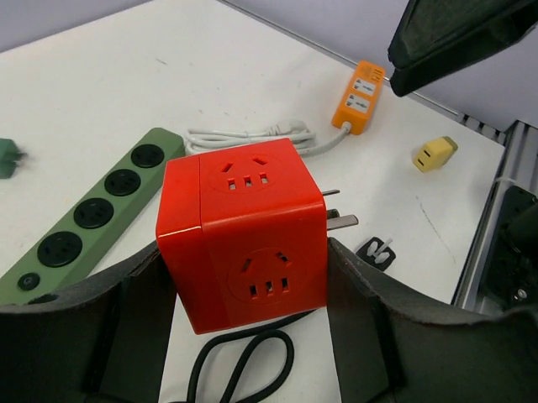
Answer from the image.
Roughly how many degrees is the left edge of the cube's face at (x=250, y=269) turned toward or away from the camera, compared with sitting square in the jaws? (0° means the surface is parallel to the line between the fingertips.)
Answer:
10° toward
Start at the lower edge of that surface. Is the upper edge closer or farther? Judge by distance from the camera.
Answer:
closer
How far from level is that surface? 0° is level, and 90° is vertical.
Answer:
67°
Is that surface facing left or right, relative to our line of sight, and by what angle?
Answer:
9° right
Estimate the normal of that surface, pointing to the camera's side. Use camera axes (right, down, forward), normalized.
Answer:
[0.16, 0.53, -0.84]
